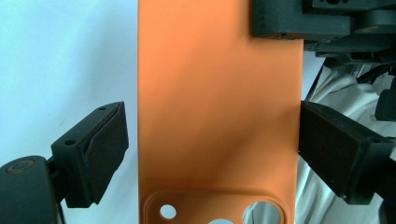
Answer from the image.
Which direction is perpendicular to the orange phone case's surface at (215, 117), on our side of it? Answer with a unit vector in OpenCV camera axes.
x=0.01, y=0.06, z=-1.00
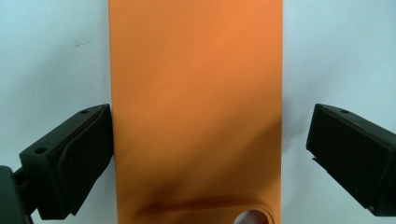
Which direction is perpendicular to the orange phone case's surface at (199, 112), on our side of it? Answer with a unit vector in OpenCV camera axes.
x=0.11, y=0.07, z=-0.99
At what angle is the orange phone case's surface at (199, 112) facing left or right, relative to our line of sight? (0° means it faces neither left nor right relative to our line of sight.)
right by 7 degrees
